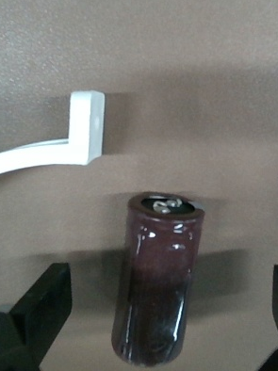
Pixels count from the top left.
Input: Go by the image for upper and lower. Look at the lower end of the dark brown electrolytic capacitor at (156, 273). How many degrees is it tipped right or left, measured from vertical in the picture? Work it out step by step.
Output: Ends: lower (146, 366); upper (165, 193)
Result: 6 degrees left
